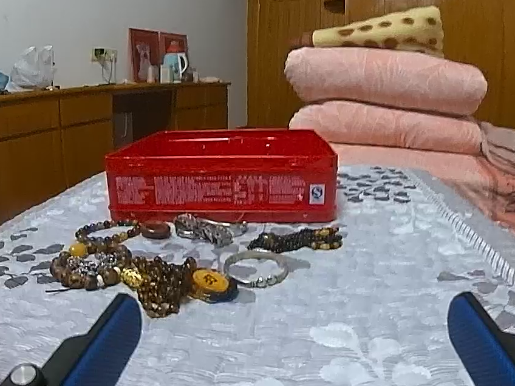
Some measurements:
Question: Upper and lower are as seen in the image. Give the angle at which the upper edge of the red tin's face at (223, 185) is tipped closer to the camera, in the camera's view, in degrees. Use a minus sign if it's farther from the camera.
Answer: 14

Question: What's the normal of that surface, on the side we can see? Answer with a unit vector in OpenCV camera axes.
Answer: [-0.03, 0.26, -0.97]

